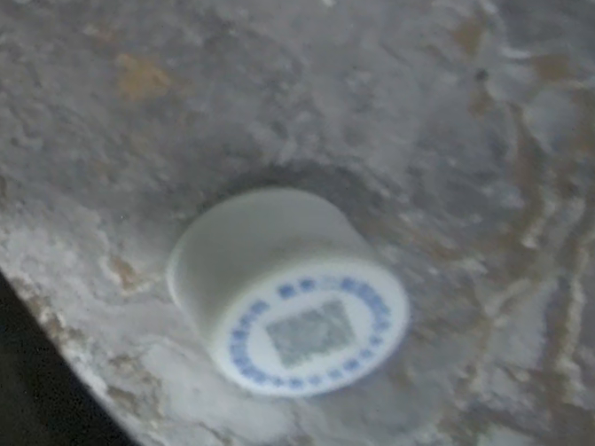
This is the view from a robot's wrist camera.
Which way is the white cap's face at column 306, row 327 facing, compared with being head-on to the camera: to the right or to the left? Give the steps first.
Normal (right, down, forward): [0.51, 0.65, -0.56]
Result: right
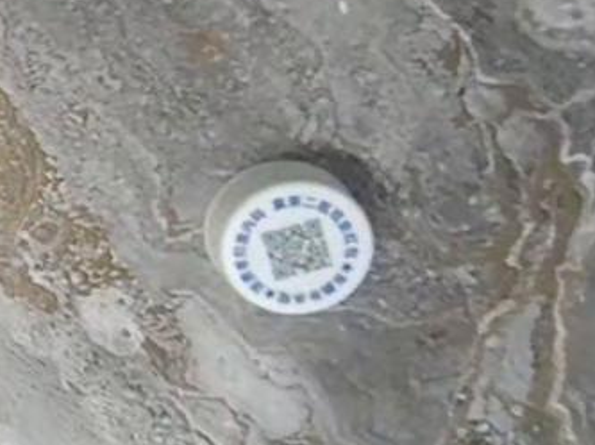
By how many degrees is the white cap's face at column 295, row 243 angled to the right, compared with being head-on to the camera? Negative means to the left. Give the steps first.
Normal (right, down, forward): [0.24, 0.26, -0.93]
Result: 14
